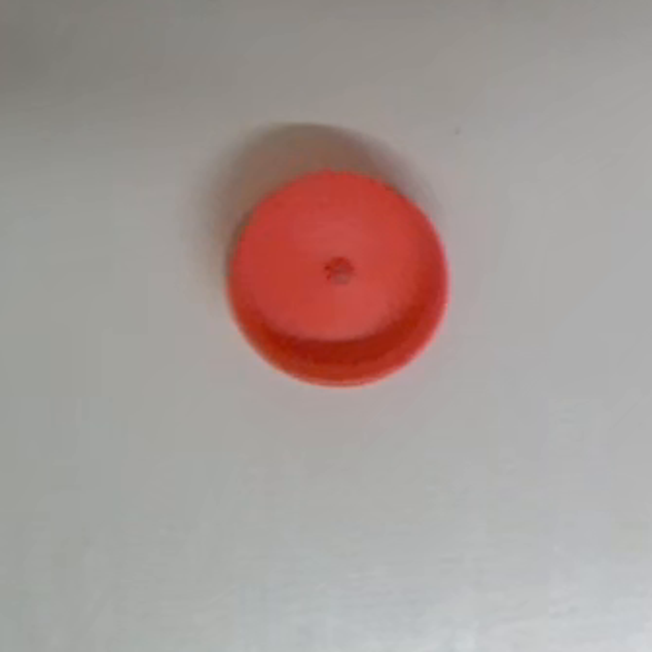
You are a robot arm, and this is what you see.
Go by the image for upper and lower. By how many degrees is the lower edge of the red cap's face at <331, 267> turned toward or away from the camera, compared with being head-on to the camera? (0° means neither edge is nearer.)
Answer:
10° away
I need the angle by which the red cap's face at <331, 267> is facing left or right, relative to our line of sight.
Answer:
0°
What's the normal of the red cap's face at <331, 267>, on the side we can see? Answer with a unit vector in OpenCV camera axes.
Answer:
[0.00, 0.21, -0.98]
